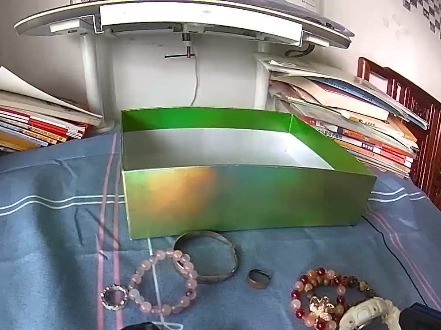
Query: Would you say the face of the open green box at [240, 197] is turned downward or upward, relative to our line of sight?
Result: Down
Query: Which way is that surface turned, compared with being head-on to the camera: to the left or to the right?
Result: Right
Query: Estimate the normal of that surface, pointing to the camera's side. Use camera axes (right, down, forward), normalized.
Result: [0.29, 0.45, -0.84]
